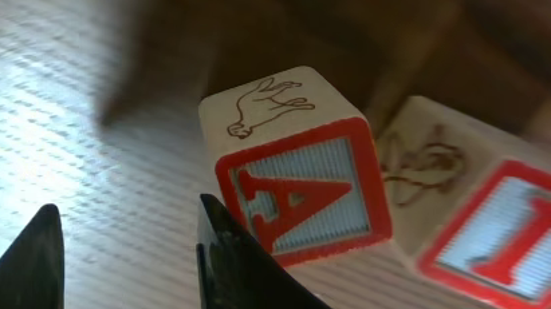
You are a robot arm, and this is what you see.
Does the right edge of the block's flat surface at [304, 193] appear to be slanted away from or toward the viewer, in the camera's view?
Away.
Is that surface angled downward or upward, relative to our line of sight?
Down.
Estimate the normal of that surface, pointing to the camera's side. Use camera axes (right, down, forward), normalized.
x=0.24, y=0.39, z=-0.89
